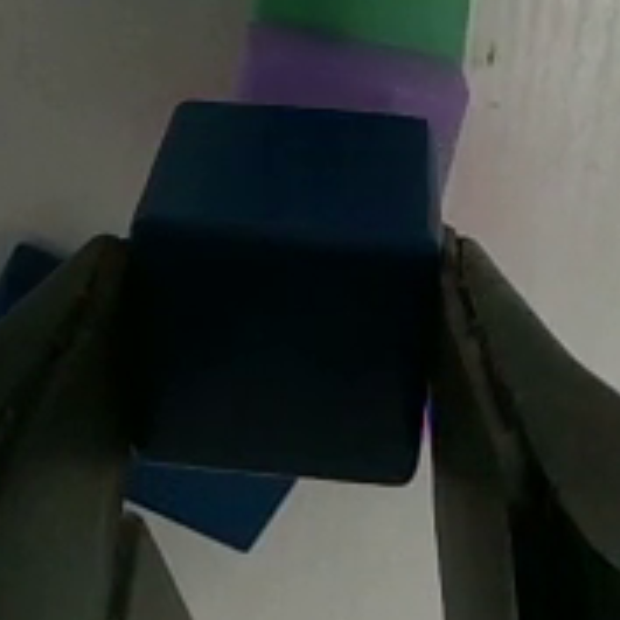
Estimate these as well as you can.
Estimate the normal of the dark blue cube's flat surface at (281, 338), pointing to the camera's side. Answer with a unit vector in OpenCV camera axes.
[-0.06, 0.56, -0.83]
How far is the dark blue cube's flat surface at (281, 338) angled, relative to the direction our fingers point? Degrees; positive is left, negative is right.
2
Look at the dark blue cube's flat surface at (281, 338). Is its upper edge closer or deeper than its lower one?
Closer.
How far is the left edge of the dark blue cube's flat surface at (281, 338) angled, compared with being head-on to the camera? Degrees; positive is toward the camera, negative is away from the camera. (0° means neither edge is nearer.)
-6
